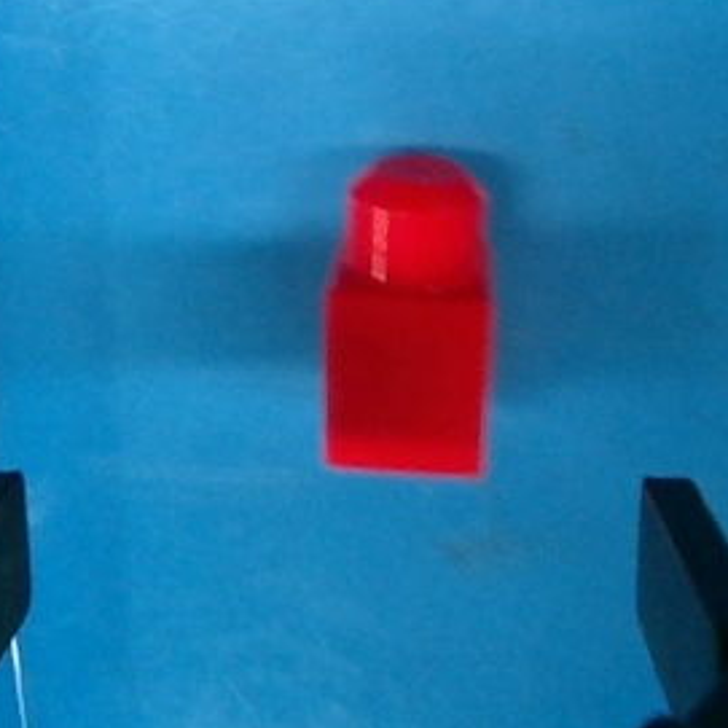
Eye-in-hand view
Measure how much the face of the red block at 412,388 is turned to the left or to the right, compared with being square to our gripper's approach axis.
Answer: To the left by 4 degrees
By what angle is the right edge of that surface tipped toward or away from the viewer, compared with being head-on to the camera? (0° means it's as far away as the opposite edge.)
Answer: Toward the viewer by 3 degrees
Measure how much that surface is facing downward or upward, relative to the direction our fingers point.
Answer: Downward by 10 degrees
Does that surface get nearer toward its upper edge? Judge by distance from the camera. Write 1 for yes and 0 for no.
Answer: 1
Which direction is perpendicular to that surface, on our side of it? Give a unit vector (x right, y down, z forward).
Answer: [-0.09, 0.45, -0.89]
